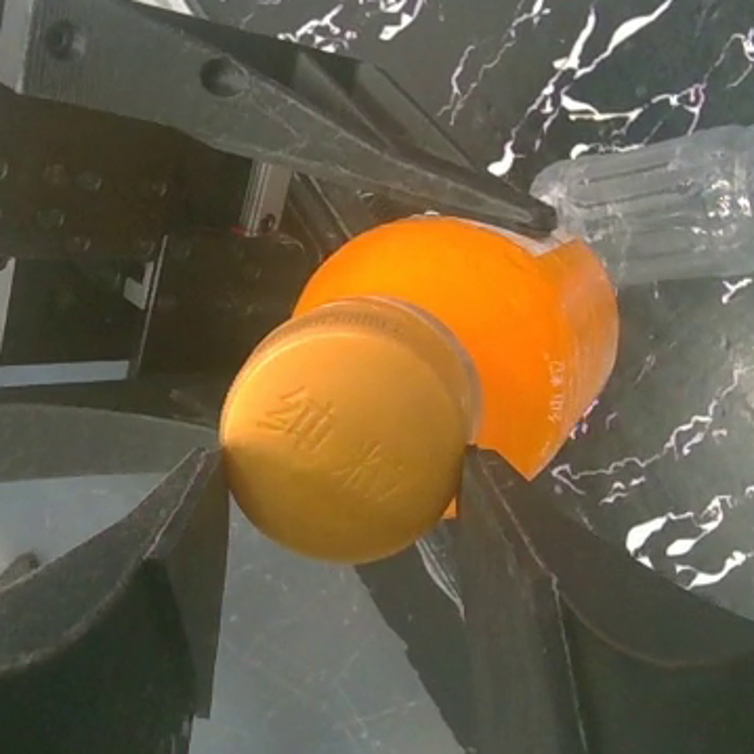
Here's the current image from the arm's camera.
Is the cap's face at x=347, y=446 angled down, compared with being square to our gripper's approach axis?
no

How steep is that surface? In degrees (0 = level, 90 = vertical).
35 degrees

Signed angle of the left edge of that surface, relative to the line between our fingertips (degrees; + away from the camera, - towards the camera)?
2

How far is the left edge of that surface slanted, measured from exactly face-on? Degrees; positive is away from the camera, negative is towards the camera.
2

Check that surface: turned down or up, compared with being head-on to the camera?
down

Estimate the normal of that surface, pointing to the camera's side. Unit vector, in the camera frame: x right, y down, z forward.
x=-0.01, y=0.19, z=-0.98

